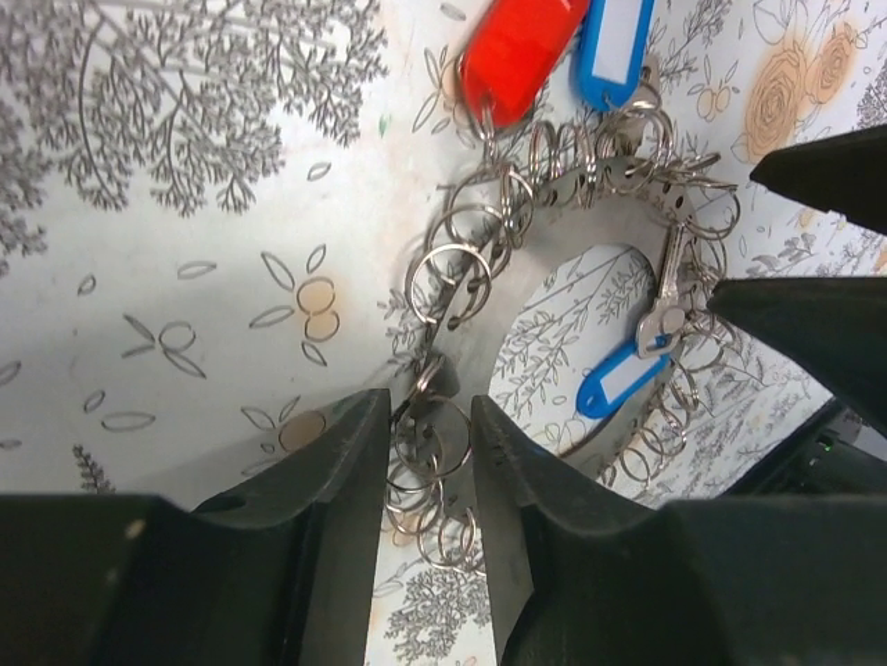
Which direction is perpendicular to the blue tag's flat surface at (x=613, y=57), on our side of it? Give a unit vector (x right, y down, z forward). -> [0.57, 0.29, -0.77]
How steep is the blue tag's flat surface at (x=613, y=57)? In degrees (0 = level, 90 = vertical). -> 5°
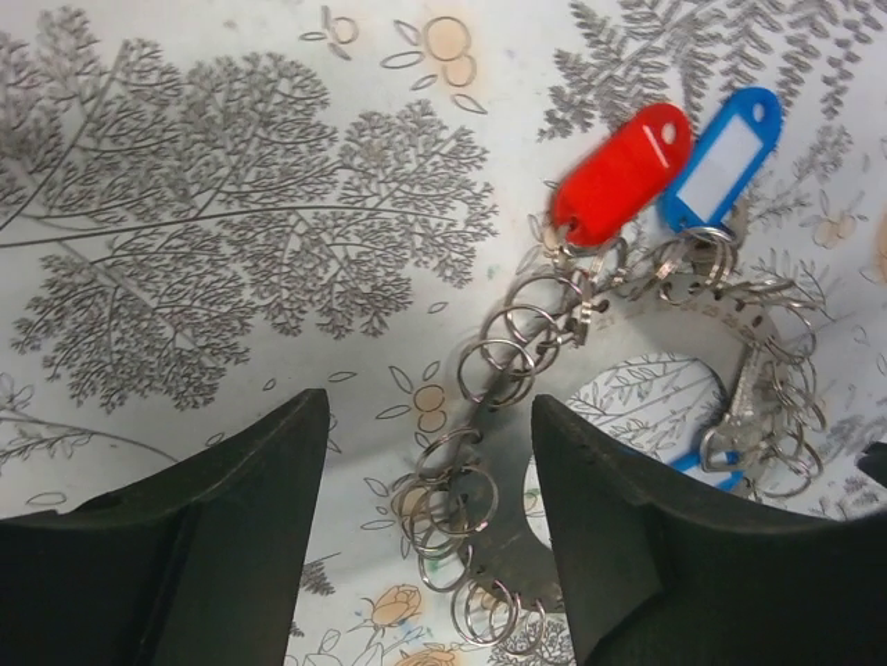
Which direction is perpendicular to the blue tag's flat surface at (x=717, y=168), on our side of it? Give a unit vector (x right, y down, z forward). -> [0.34, 0.31, -0.89]
